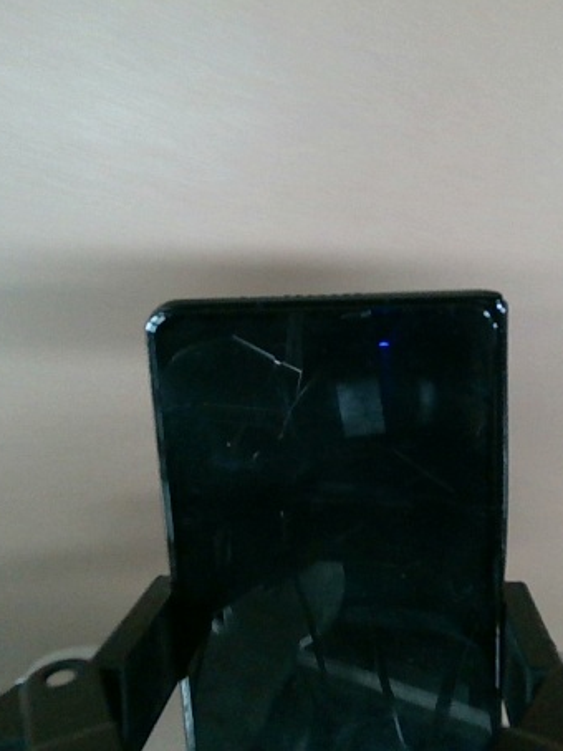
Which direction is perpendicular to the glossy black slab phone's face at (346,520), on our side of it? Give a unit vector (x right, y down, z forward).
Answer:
(-0.18, 0.17, -0.97)
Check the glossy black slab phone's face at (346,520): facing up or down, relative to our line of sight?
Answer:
down
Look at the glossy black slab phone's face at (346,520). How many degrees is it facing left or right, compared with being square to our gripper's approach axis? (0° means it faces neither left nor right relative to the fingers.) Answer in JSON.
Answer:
{"direction": "left", "degrees": 1}
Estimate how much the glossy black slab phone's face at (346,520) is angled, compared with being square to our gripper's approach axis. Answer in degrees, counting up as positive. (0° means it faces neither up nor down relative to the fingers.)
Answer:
-3
